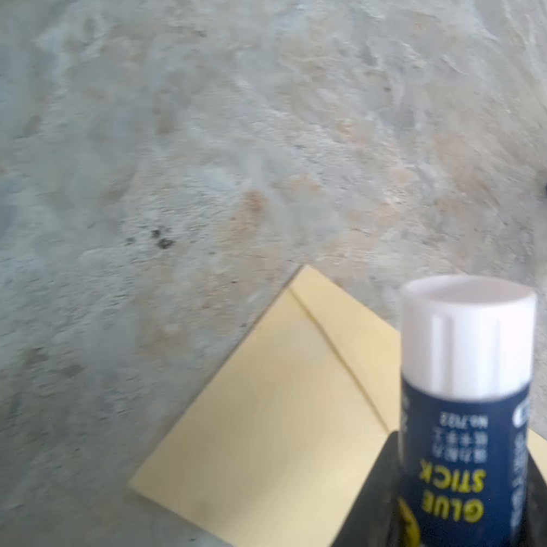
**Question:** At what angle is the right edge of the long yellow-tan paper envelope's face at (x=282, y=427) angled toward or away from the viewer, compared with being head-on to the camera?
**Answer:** away by 3°

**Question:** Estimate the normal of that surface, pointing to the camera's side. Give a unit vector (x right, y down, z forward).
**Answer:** (0.03, -0.32, -0.95)

